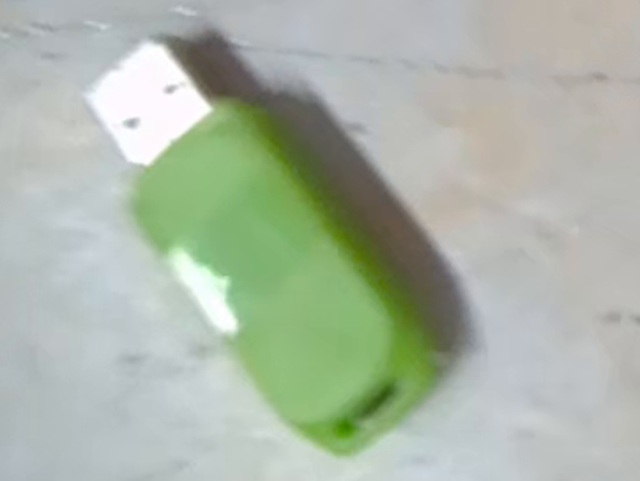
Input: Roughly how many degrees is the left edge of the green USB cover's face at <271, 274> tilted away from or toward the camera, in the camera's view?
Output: 29° away from the camera
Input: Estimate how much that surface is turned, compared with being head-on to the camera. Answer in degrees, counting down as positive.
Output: 8
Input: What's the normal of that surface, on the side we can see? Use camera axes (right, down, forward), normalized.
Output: x=-0.46, y=0.10, z=-0.88
